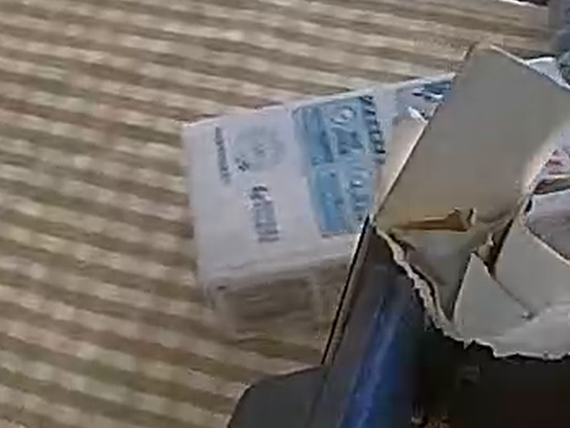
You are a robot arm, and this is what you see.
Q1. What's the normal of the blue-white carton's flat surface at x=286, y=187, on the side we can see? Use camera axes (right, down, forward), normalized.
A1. [-0.08, -0.47, -0.88]

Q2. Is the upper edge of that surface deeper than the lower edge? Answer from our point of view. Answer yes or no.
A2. Yes.

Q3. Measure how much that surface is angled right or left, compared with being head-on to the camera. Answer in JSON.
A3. {"direction": "left", "degrees": 5}

